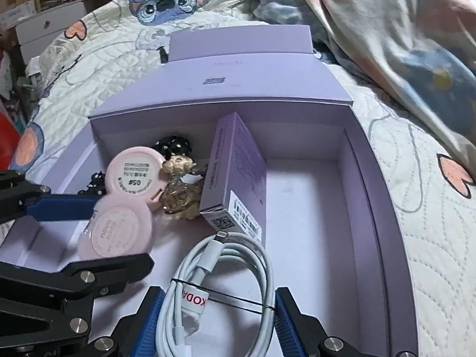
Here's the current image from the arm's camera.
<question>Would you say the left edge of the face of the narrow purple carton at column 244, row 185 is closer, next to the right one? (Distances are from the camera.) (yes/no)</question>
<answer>yes</answer>
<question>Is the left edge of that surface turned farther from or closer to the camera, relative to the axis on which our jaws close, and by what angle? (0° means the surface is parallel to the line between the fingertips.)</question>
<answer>closer by 56°</answer>
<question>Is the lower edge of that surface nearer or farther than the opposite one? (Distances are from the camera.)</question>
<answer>nearer</answer>
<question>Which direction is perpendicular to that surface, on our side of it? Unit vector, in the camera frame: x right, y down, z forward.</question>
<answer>(0.86, -0.32, -0.39)</answer>
